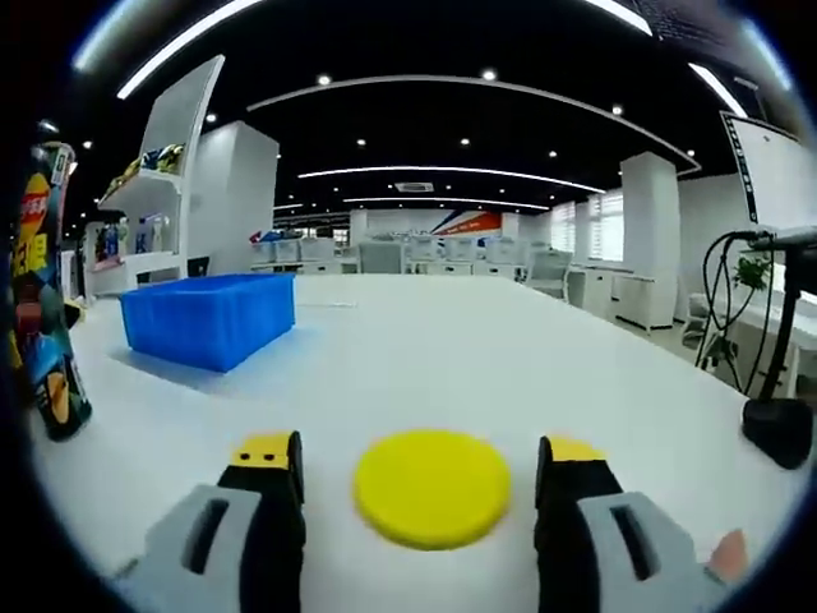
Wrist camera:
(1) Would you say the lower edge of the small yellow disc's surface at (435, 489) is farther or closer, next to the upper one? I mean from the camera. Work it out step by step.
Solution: Normal (right, down, forward): x=0.00, y=-0.96, z=-0.28
Result: closer
